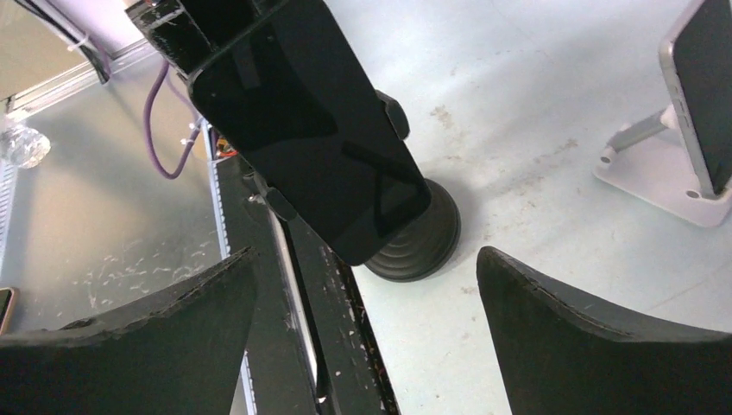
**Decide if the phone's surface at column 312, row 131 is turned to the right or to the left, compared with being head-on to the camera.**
right

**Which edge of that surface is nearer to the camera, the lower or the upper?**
upper

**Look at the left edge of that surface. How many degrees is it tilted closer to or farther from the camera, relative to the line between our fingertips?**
25° closer

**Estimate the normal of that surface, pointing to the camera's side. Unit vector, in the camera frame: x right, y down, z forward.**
x=0.41, y=0.43, z=-0.80

